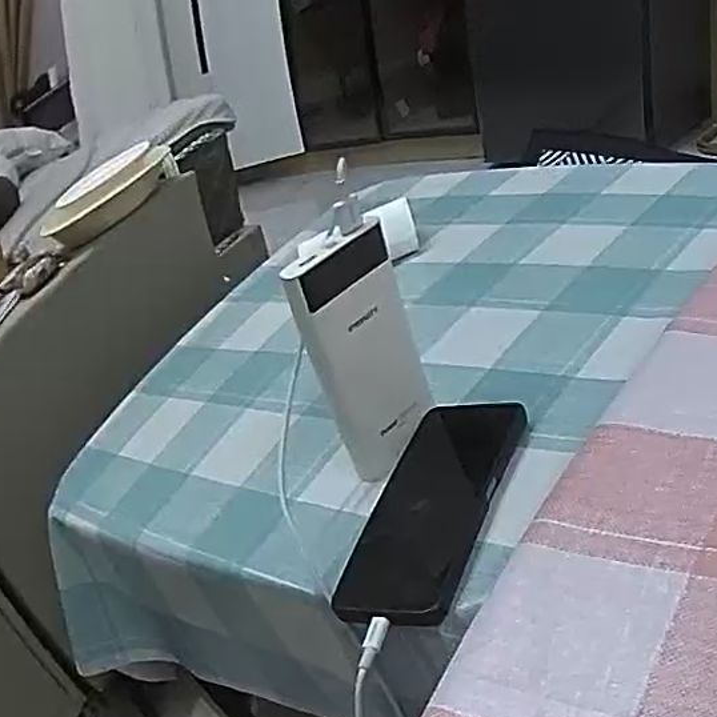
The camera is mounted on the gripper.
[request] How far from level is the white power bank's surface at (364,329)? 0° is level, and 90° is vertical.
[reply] 87 degrees
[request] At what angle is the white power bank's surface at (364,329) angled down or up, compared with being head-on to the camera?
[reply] 9 degrees down
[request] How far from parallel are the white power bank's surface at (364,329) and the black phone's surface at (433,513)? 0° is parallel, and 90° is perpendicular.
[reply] 85 degrees
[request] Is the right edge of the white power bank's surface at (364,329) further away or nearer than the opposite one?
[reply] Further away
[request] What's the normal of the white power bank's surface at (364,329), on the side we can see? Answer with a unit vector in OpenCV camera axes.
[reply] [0.53, 0.15, -0.84]
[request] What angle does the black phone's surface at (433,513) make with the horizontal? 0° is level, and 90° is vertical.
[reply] 2 degrees
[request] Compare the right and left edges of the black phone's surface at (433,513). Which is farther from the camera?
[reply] Left
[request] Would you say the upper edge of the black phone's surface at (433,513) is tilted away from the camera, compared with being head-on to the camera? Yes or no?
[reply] Yes
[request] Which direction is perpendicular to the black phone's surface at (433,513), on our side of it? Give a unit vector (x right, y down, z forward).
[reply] [-0.35, -0.82, -0.46]
